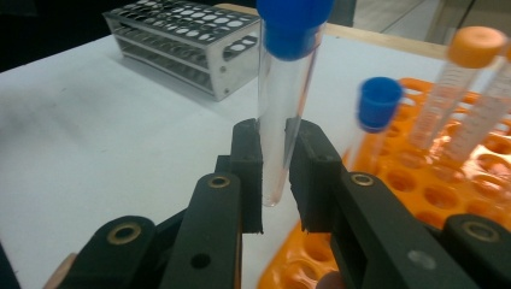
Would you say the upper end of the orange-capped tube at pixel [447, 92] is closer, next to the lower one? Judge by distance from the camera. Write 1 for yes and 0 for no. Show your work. Ends: upper [489, 28]; lower [414, 145]
Axis, lower to upper (right, down, forward): [-0.15, -0.56, -0.82]
Result: 1
